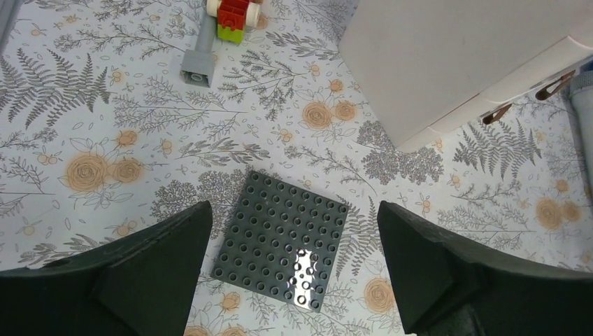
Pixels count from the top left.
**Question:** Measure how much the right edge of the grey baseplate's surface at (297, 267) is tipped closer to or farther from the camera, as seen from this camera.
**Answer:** farther from the camera by 12°

